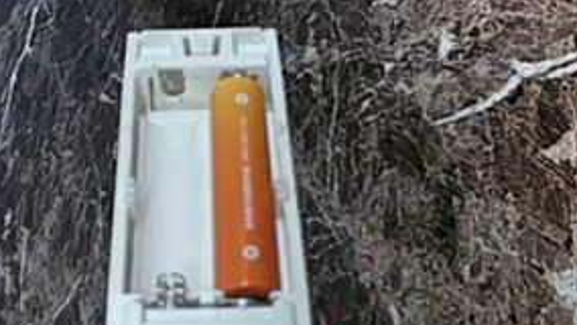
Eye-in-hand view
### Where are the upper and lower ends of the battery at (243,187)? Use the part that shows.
(234,76) and (251,298)

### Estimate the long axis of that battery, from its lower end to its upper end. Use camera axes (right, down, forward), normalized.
[-0.10, -0.79, 0.61]

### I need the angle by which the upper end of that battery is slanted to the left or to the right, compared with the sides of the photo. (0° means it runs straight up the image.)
4° left

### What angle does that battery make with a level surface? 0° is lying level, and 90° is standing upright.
6°

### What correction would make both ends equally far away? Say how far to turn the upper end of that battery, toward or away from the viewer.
Turn it 37° toward the viewer

